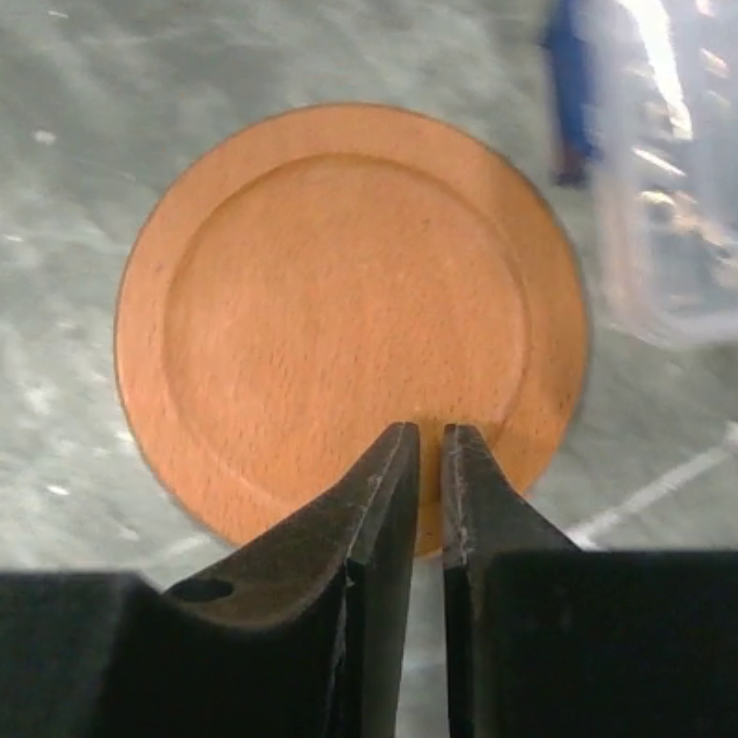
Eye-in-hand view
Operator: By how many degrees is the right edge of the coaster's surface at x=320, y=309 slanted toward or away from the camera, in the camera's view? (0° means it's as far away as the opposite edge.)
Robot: toward by 5°
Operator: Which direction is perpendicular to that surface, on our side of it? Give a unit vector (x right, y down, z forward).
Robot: [-0.03, 0.05, -1.00]
